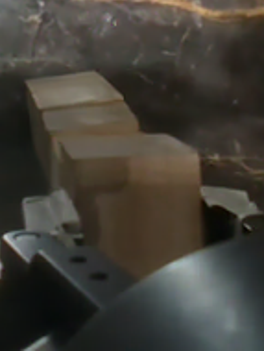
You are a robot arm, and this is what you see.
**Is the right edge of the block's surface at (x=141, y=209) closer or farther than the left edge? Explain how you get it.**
Normal (right, down, forward): x=0.13, y=0.11, z=-0.98
Result: farther

